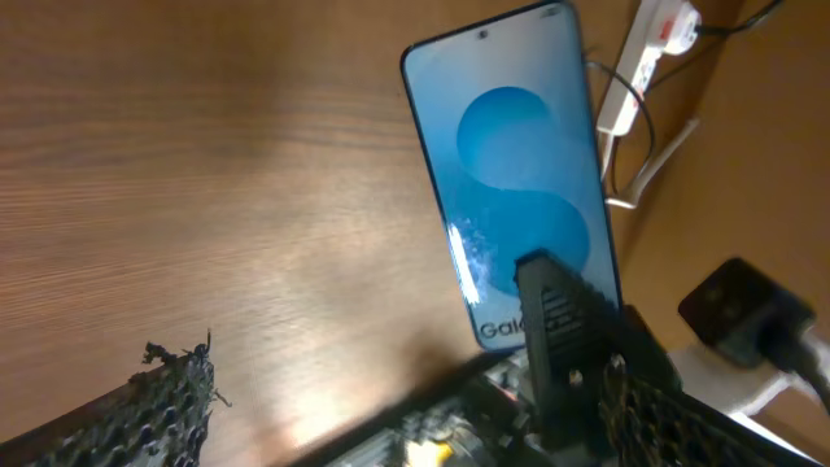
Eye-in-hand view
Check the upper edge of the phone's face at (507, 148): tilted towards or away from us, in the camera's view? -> towards us
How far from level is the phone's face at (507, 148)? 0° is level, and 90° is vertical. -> 50 degrees
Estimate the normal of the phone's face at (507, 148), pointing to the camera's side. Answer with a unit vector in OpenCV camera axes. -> x=-0.11, y=0.36, z=-0.93
